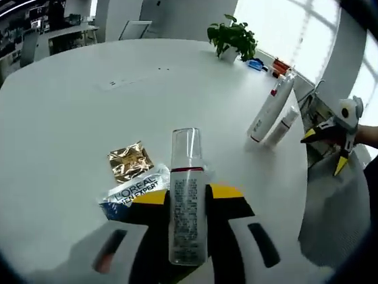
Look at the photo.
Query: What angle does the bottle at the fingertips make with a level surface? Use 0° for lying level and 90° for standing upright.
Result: 19 degrees
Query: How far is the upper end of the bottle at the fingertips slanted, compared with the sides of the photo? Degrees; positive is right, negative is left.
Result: 0
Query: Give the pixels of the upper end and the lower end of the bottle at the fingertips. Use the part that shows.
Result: (186, 128) and (186, 265)
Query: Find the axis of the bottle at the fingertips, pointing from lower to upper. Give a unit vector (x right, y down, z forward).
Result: [-0.03, -0.93, 0.37]
